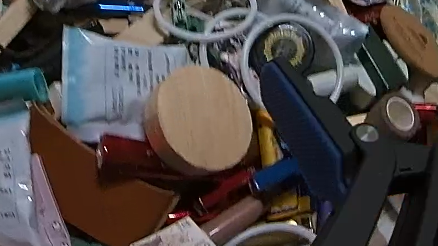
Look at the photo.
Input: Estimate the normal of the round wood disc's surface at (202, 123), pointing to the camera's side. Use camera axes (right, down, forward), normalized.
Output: (0.56, -0.34, -0.75)
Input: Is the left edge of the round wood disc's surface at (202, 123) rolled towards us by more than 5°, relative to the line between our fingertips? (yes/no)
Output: Yes.
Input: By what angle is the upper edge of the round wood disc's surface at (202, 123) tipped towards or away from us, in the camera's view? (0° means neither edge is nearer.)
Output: 23° away from us.
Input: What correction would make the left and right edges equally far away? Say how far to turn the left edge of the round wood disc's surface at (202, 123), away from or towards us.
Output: Turn it 34° away from us.
